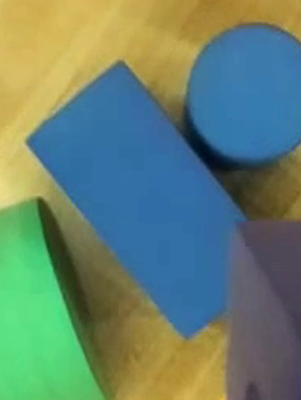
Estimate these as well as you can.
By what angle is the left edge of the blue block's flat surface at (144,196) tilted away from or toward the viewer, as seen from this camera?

Away from the viewer by 4 degrees.

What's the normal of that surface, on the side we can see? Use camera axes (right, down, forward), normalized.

(-0.06, 0.02, -1.00)

